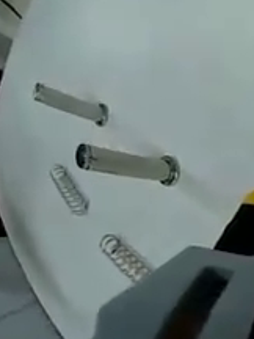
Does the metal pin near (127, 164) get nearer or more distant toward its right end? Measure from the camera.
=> More distant.
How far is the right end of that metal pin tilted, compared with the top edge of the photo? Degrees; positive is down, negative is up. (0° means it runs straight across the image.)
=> 10
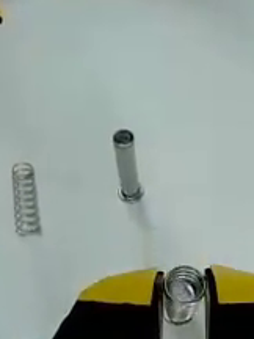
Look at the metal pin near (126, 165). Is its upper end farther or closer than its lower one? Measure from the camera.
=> Closer.
